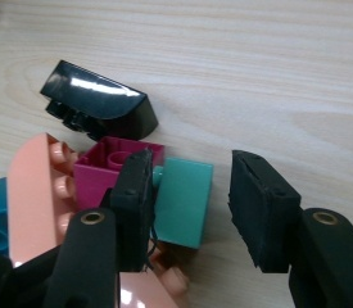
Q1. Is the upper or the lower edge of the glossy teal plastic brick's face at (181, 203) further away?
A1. Upper

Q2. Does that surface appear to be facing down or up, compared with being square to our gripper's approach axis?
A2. Up

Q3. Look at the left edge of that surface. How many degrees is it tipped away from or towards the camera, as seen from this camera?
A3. 7 degrees away

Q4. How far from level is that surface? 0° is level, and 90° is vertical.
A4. 5 degrees

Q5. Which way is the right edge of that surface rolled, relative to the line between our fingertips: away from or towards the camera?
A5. Towards

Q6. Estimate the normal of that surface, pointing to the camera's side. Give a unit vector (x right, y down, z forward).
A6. x=-0.13, y=-0.36, z=-0.92

